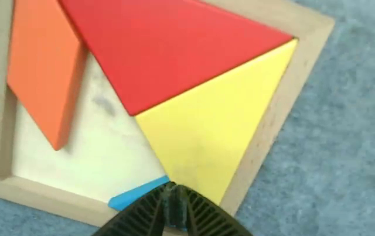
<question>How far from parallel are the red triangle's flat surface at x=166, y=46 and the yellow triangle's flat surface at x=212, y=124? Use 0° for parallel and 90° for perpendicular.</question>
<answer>2 degrees</answer>
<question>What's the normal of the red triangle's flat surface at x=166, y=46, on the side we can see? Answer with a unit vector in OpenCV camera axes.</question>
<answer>[-0.05, 0.36, -0.93]</answer>
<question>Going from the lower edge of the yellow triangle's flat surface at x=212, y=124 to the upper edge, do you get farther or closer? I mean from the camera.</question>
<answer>closer</answer>
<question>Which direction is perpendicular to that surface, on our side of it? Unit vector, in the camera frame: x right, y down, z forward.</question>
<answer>[-0.08, 0.35, -0.93]</answer>
